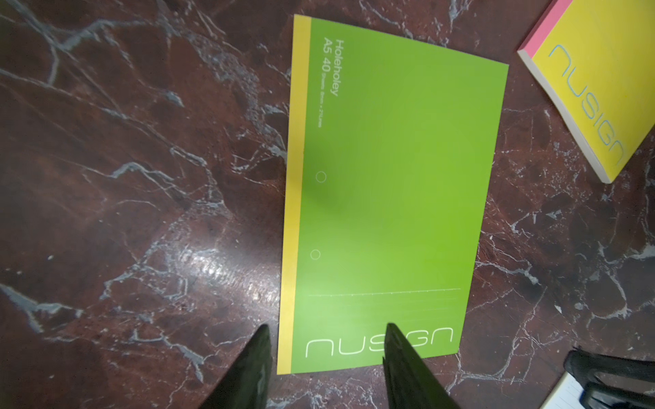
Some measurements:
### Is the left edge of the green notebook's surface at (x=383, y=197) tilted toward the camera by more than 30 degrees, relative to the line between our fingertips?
no

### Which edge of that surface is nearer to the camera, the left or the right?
left

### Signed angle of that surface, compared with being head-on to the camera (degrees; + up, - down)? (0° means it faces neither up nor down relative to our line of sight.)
-10

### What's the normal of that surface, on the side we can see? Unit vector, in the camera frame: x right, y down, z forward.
(0.24, 0.18, -0.95)

